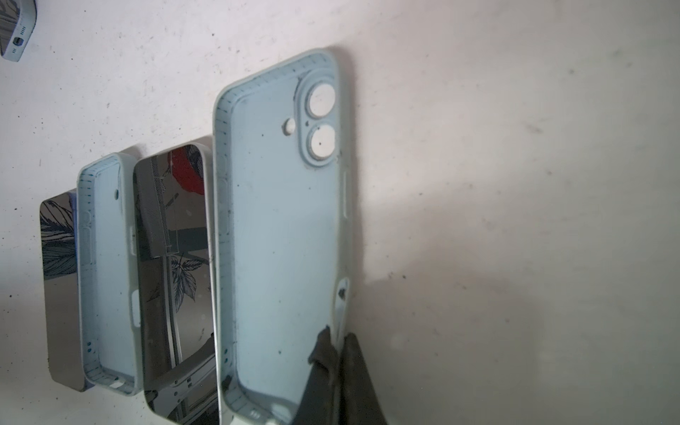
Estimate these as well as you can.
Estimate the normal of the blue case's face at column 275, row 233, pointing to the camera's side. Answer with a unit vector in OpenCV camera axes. (-0.39, 0.01, -0.92)
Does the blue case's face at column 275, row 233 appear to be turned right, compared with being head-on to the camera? Nope
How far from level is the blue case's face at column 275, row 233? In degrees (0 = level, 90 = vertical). 1 degree
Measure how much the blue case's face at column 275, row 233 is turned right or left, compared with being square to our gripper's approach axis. Left by 26 degrees
